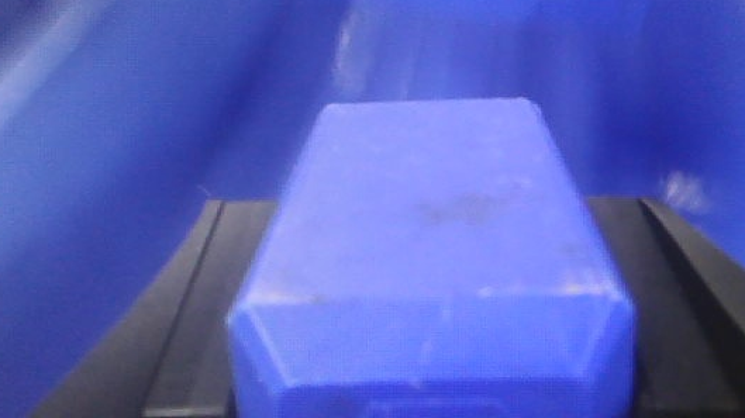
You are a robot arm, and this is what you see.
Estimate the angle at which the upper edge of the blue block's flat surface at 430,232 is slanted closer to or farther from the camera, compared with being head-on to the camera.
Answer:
farther by 54°
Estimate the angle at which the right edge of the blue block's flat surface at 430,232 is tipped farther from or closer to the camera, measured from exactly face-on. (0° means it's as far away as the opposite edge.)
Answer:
closer by 5°
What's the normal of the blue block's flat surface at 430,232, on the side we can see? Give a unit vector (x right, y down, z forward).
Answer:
x=-0.08, y=-0.83, z=-0.55
